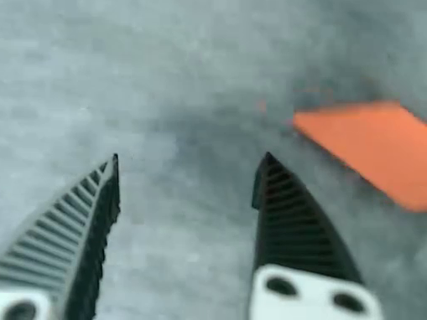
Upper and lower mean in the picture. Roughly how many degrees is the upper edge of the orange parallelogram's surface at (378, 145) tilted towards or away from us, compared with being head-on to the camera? towards us by 5 degrees
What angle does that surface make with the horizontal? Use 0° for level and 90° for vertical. 3 degrees
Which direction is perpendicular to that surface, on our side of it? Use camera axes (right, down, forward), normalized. (0.00, 0.13, -0.99)
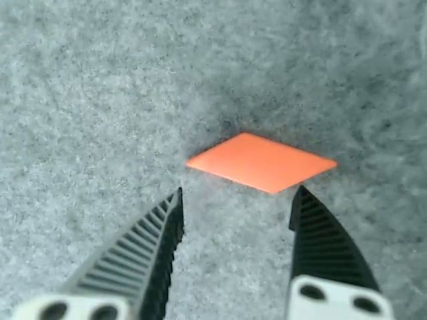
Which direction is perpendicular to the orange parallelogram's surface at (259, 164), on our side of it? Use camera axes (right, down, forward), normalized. (-0.09, 0.21, -0.97)
